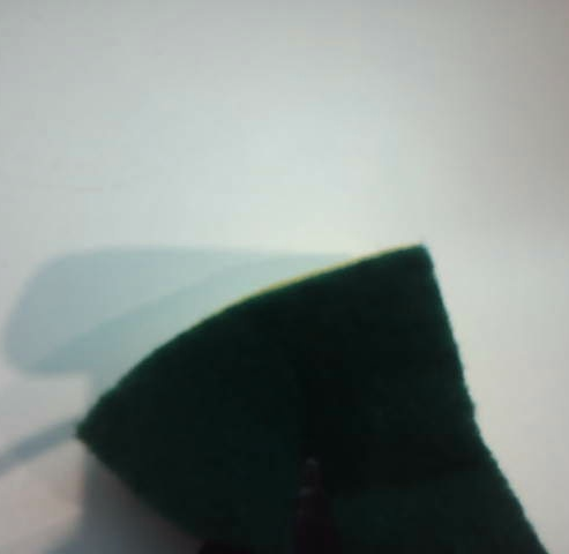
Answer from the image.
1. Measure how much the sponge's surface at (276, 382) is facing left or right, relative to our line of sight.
5° right.
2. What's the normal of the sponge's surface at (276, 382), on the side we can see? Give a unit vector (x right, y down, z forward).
[0.10, -0.06, -0.99]
